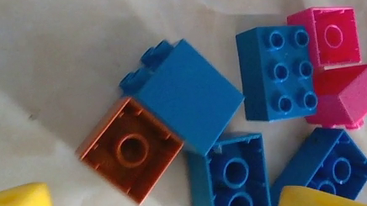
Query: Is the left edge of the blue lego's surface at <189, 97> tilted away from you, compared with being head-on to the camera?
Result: No.
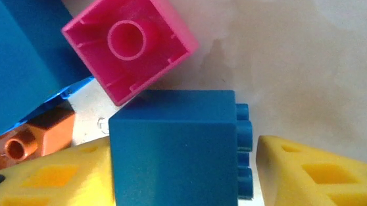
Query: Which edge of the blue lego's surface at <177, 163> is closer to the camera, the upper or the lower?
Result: The upper edge.
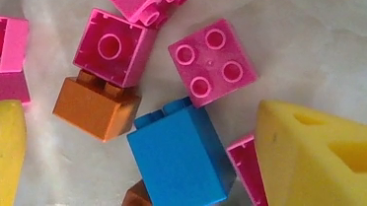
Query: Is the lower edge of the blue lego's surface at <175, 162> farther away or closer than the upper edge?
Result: Farther away.
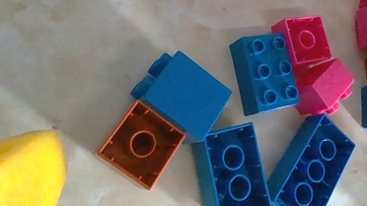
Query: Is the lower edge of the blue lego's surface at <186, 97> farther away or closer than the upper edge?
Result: Closer.
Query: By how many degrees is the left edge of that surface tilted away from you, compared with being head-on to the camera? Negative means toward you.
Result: -16
